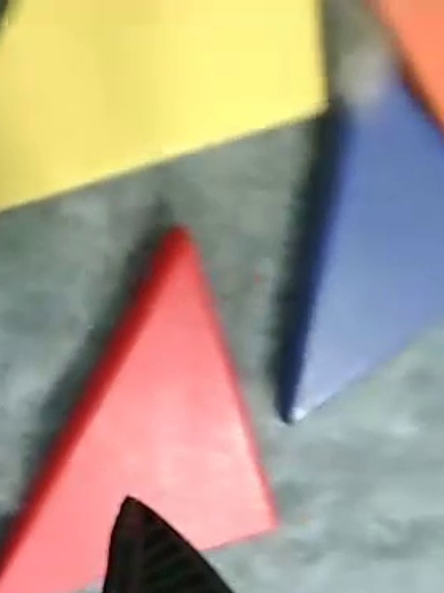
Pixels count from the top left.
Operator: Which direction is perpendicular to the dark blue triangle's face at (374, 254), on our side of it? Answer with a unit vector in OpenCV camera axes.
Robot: (0.26, 0.38, -0.89)
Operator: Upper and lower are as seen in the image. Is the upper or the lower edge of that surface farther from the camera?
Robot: lower
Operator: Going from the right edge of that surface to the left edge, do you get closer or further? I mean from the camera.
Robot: closer
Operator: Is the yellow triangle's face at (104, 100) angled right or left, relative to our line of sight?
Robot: right
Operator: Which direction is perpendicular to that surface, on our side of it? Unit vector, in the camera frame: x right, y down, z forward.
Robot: (0.31, 0.37, -0.88)
